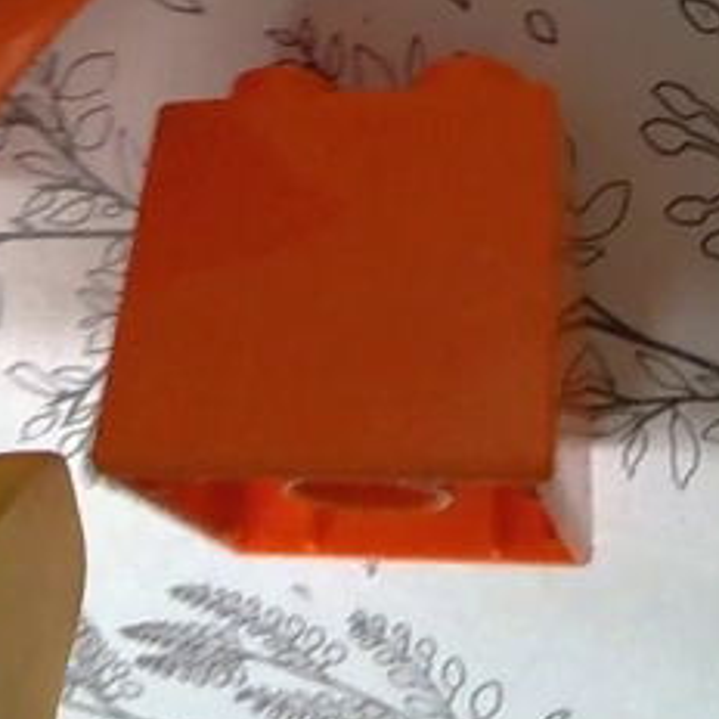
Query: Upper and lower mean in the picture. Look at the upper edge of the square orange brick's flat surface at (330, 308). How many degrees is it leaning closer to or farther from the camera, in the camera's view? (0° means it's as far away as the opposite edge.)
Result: farther from the camera by 22°
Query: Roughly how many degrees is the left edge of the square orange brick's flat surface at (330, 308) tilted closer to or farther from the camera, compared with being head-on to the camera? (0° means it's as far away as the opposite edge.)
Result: farther from the camera by 15°
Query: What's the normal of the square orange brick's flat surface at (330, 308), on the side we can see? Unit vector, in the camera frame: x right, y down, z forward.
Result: x=-0.22, y=-0.33, z=-0.92
